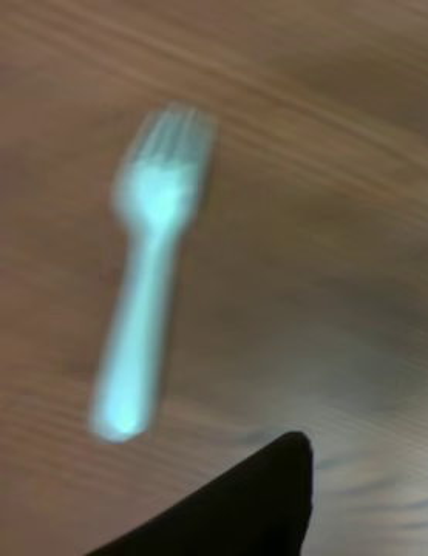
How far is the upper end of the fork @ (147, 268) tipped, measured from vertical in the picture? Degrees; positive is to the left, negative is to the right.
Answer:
-9
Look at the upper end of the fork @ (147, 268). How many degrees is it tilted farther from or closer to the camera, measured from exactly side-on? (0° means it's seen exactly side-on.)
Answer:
closer by 20°
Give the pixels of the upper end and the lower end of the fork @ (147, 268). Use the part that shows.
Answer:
(174, 103) and (120, 440)
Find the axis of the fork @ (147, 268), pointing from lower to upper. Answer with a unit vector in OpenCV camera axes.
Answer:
[0.16, -0.93, -0.32]
